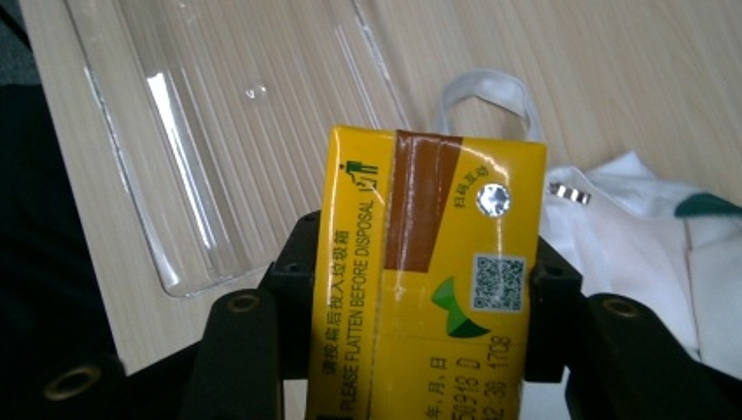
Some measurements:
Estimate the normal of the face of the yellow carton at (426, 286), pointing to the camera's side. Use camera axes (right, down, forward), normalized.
(-0.03, 0.00, -1.00)
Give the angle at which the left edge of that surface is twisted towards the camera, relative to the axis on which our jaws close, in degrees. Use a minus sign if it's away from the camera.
-2
